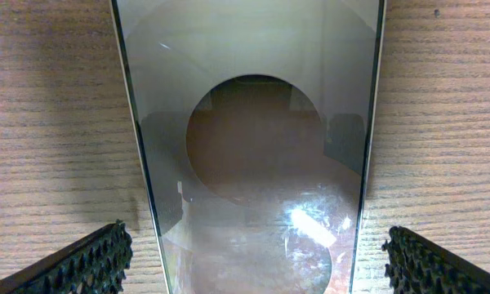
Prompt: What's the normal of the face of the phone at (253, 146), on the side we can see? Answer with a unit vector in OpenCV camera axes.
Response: (-0.02, 0.34, -0.94)

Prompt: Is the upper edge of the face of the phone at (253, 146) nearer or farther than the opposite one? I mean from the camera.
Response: Nearer.

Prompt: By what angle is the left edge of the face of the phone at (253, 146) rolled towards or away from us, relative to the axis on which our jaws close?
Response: Towards by 3°.

